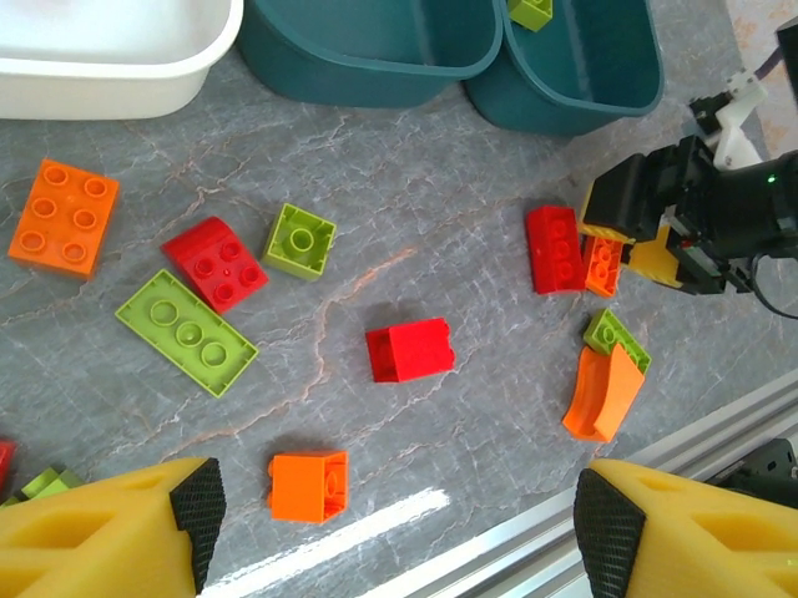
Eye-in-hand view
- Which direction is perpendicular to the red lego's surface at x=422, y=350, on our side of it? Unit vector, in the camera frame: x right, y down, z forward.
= (0.47, -0.15, -0.87)
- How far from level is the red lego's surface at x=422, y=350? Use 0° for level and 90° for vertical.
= 1 degree
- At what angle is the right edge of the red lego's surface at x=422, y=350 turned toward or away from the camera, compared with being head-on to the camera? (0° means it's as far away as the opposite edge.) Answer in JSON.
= {"direction": "away", "degrees": 31}
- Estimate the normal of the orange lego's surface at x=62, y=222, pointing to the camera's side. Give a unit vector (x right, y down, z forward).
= (0.47, -0.17, -0.86)
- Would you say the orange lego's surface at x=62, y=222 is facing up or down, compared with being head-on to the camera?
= up
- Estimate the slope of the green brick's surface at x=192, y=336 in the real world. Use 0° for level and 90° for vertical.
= 2 degrees
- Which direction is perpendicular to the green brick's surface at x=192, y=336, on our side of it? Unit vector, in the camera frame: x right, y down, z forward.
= (0.44, -0.16, -0.88)
